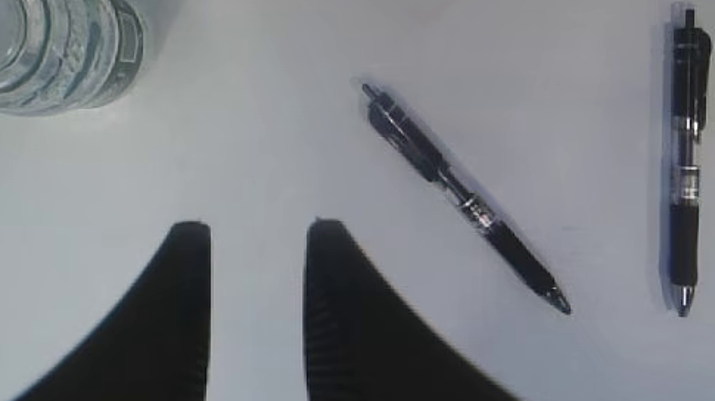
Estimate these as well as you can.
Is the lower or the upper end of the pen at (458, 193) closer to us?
The upper end.
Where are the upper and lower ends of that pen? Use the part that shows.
(361, 88) and (569, 313)
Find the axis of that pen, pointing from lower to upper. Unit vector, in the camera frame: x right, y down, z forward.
[-0.66, -0.72, -0.21]
